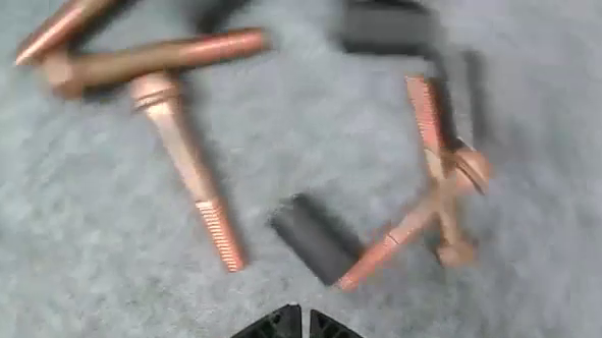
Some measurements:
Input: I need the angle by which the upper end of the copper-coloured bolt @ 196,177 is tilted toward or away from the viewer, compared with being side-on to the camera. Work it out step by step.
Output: Ends: upper 146,75; lower 240,269
Axis, lower to upper (right, down, forward): x=-0.37, y=-0.92, z=-0.14
Result: 5 deg toward the viewer
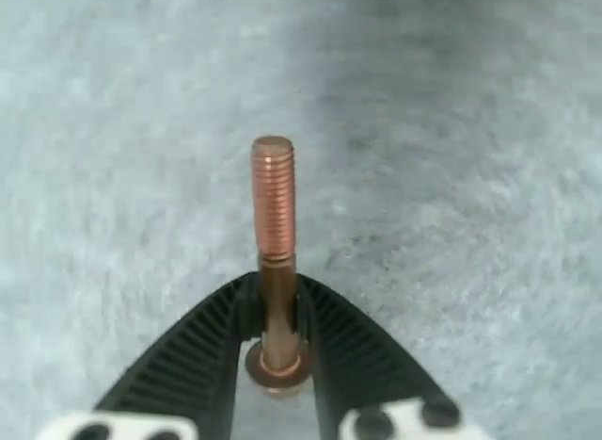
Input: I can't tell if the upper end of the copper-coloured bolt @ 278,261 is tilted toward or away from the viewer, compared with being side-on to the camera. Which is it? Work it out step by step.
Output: Ends: upper 273,136; lower 283,395
Axis, lower to upper (right, down, forward): x=-0.01, y=-0.89, z=-0.45
Result: toward the viewer
